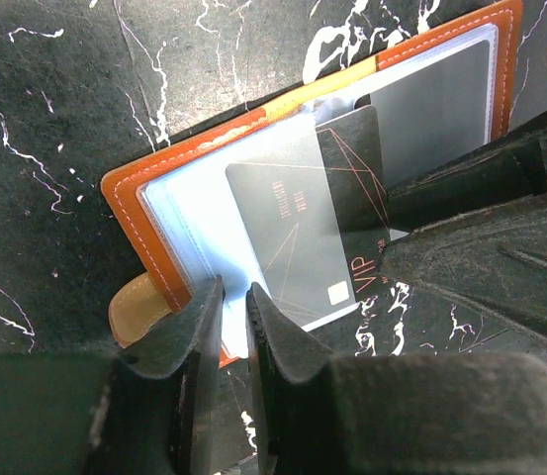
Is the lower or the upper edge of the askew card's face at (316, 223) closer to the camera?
the upper edge
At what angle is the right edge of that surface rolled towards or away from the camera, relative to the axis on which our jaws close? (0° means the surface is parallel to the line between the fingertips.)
17 degrees away from the camera
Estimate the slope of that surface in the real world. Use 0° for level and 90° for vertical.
4 degrees
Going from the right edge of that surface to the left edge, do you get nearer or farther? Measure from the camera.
nearer
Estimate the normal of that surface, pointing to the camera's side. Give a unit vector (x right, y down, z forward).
x=0.36, y=0.44, z=-0.82
